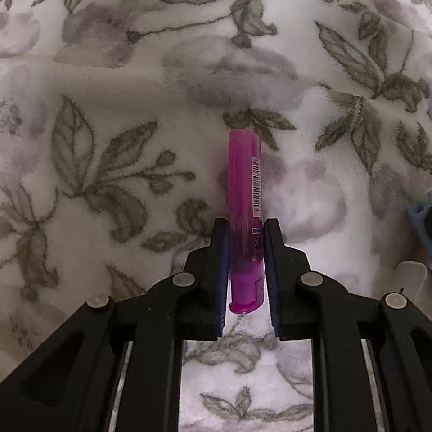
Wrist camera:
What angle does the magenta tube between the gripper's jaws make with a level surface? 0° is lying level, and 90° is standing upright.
0 degrees
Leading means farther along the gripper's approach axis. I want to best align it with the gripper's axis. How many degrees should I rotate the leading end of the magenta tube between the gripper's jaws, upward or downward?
turn it 65 degrees downward
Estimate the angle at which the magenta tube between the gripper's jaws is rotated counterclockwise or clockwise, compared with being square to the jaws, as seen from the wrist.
3 degrees counterclockwise
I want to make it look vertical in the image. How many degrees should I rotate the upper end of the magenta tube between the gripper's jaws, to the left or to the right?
turn it 2 degrees to the right
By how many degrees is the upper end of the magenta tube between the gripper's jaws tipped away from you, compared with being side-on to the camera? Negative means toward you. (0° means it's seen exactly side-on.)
-4
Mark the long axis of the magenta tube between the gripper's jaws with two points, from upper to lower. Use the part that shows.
[242, 129] and [248, 314]
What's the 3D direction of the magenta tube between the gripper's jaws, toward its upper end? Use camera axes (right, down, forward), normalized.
(-0.03, -1.00, -0.04)
